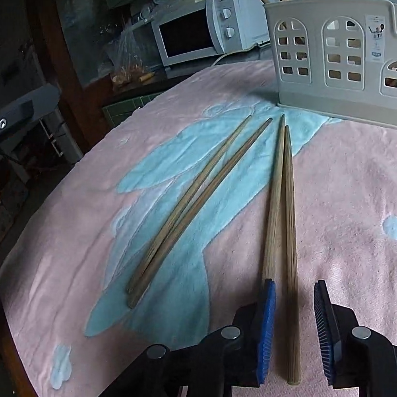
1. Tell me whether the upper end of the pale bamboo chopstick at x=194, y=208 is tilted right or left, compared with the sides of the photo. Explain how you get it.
Ends: upper x=272, y=118; lower x=129, y=306
Result: Right.
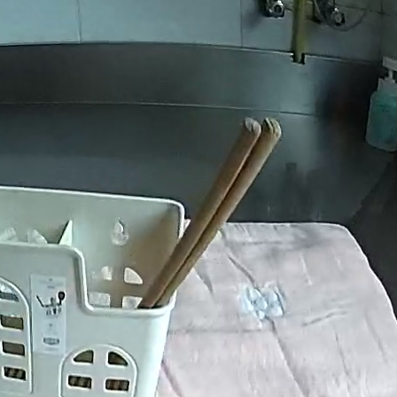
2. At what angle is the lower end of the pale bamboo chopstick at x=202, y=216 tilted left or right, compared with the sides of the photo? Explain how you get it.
Ends: lower x=142, y=309; upper x=256, y=121
Result: 31° left.
